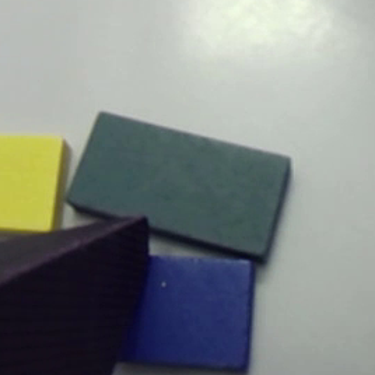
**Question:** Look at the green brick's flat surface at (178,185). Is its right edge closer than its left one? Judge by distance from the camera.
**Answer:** Yes

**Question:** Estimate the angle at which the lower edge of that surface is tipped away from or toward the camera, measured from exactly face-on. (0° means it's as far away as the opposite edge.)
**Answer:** Toward by 20°

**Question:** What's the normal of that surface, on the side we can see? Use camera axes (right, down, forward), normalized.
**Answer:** x=-0.15, y=-0.33, z=-0.93

